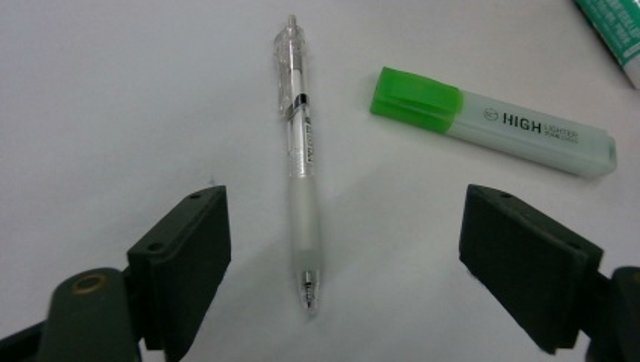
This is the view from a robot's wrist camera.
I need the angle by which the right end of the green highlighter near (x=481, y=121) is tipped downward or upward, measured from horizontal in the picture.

Downward by 18 deg.

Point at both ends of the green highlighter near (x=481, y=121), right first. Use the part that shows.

(x=617, y=163) and (x=375, y=87)

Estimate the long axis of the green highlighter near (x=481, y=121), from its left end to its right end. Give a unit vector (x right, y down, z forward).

[0.95, 0.31, -0.02]

